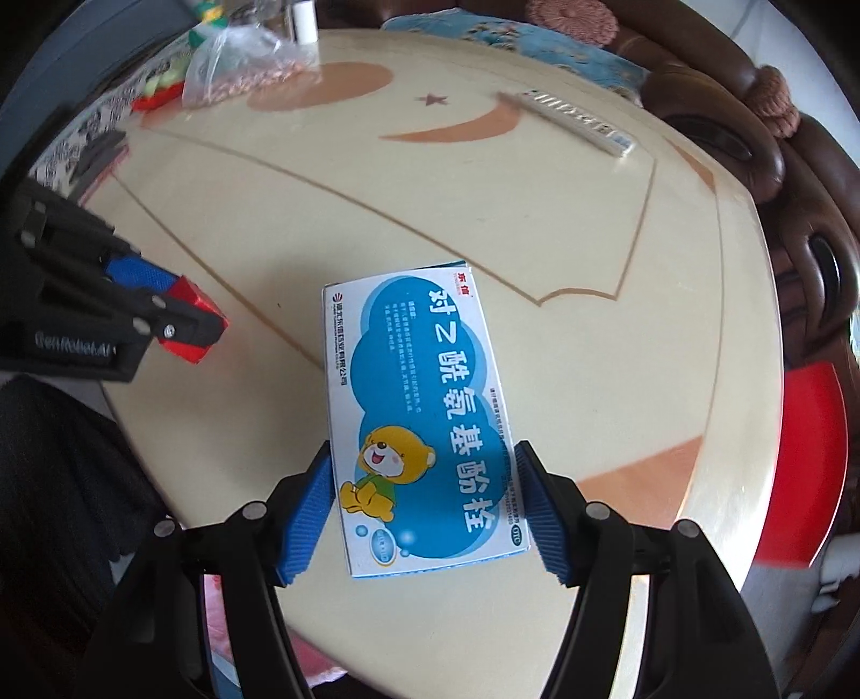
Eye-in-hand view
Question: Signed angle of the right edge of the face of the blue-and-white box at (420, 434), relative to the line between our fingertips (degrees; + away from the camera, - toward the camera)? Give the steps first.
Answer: Normal (right, down, forward): [0.01, -0.34, -0.94]
Line between the fingertips: [1.00, 0.00, 0.01]
Result: 0

